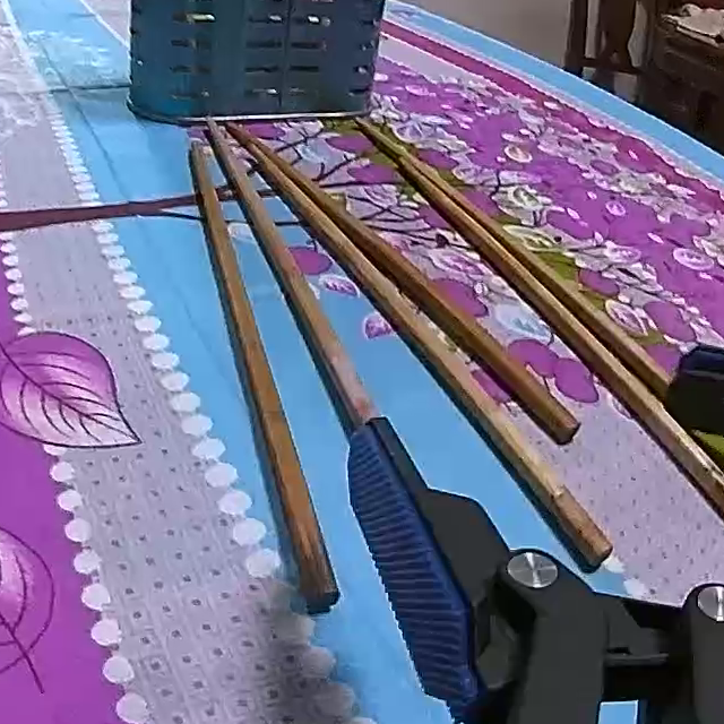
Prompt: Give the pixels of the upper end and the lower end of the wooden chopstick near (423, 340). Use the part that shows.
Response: (228, 126) and (602, 562)

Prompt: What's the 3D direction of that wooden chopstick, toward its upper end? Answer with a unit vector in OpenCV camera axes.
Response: (-0.46, -0.62, 0.63)

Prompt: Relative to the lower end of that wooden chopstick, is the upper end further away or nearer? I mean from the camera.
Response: further away

